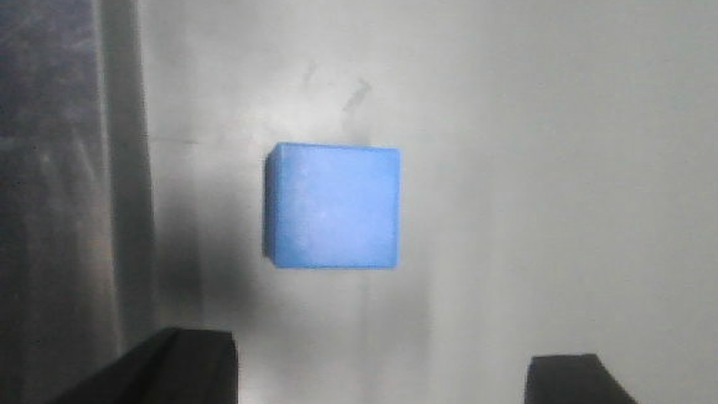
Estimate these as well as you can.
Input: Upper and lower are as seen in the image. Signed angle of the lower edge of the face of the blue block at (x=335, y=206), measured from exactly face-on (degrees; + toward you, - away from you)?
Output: -3
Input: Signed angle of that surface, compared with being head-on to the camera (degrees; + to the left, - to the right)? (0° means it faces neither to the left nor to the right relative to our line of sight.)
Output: -14
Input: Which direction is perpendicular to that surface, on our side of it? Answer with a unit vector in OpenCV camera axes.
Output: (0.28, 0.04, -0.96)
